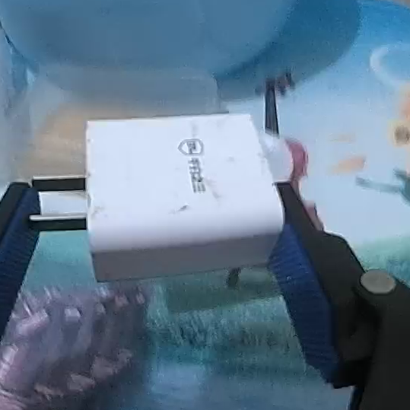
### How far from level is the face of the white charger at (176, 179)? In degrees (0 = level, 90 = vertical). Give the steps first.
Normal (right, down, forward): (0.07, -0.49, -0.87)
Up: (0.00, -0.62, -0.78)
Result: 10°

